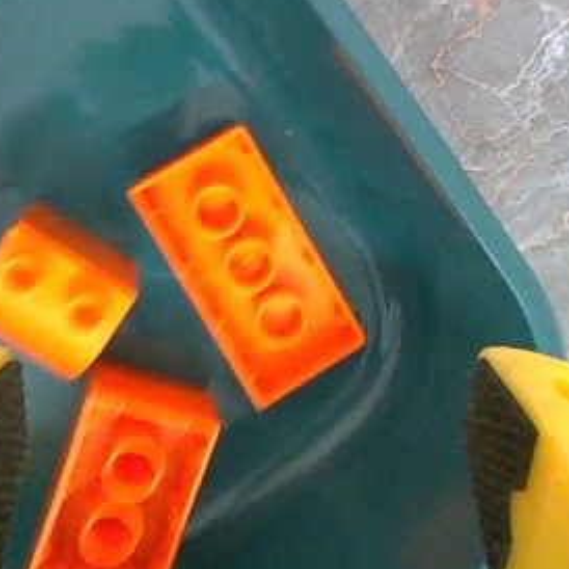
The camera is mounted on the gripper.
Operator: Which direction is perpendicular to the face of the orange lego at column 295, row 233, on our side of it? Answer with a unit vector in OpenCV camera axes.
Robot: x=0.14, y=0.24, z=-0.96
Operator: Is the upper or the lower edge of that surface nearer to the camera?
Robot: upper
